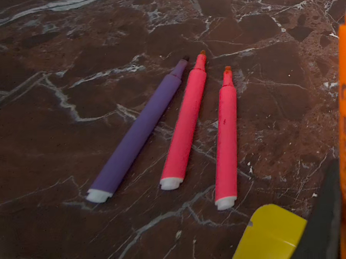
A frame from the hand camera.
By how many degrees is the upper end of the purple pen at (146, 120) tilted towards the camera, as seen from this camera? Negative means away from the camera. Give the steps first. Ends: upper (187, 57); lower (94, 202)
Axis, lower to upper (right, down, forward): [0.39, -0.89, 0.24]
Result: -15
